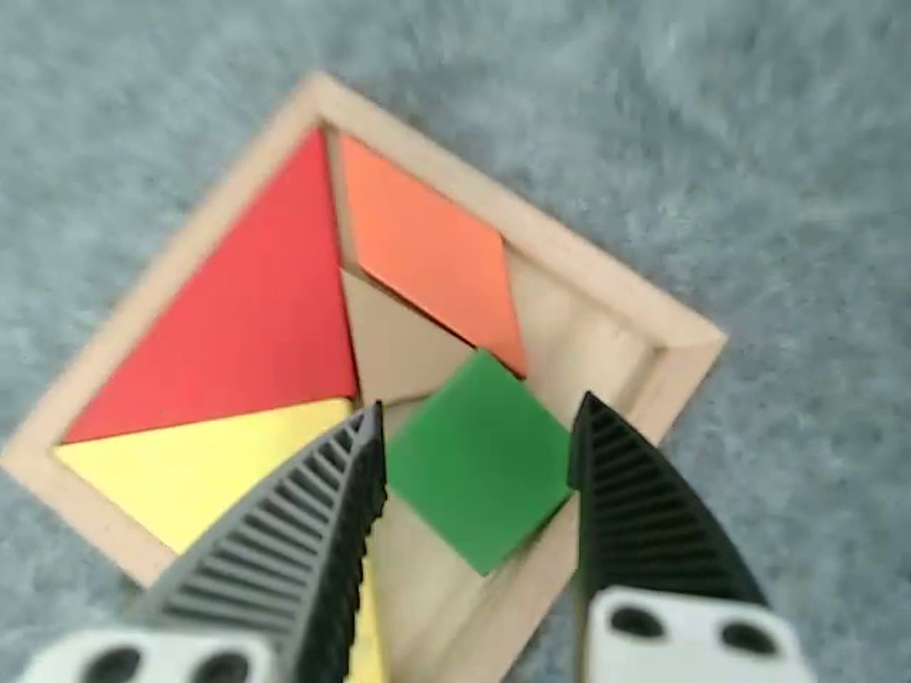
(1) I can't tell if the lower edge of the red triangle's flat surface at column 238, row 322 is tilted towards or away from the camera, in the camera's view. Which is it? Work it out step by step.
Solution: Normal (right, down, forward): (-0.06, -0.18, -0.98)
Result: towards
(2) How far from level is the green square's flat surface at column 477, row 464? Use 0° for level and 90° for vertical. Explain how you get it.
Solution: Normal (right, down, forward): (-0.04, -0.15, -0.99)
Up: (-0.05, -0.19, -0.98)
Result: 2°
